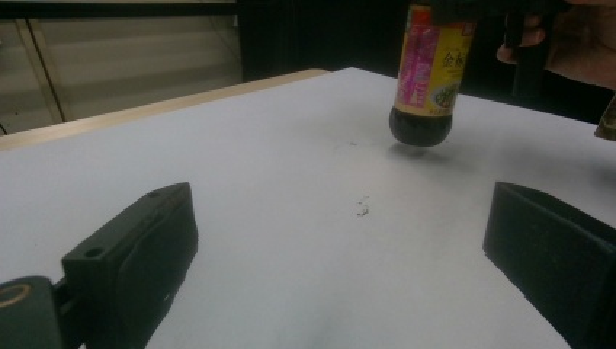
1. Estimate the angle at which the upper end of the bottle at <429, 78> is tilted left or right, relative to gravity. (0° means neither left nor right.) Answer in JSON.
{"direction": "left", "degrees": 2}
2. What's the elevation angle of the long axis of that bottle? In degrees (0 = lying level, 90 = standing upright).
86°
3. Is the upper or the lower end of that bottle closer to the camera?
Upper
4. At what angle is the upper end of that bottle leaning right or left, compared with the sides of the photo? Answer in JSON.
{"direction": "right", "degrees": 13}
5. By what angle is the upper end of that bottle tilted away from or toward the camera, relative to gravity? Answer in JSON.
{"direction": "away", "degrees": 3}
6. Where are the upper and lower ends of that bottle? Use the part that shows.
<447, 2> and <414, 145>
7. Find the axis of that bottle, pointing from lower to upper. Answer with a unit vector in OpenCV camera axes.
(0.05, -0.88, -0.48)
